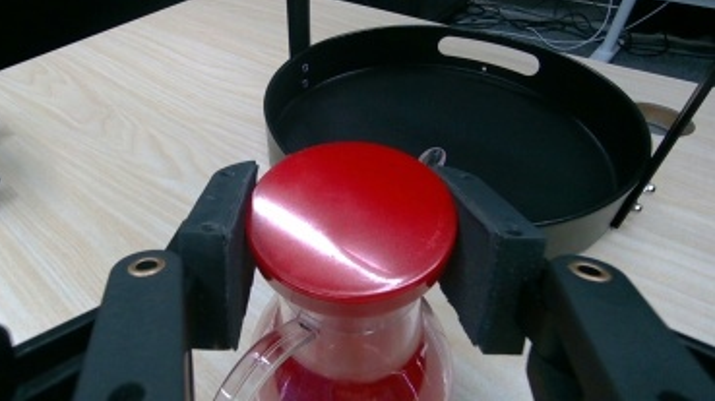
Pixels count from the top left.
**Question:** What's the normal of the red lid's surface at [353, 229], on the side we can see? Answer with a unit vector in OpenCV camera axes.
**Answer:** [0.05, -0.67, -0.74]

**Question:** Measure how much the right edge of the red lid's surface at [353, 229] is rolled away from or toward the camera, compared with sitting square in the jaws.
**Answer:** toward by 3 deg

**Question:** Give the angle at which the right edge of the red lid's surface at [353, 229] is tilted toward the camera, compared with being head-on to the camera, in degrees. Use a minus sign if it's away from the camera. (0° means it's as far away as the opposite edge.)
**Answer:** -3

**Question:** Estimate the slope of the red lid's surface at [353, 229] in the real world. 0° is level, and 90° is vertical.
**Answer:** 3 deg

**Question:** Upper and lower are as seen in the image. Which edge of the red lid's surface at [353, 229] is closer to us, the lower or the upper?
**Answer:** lower

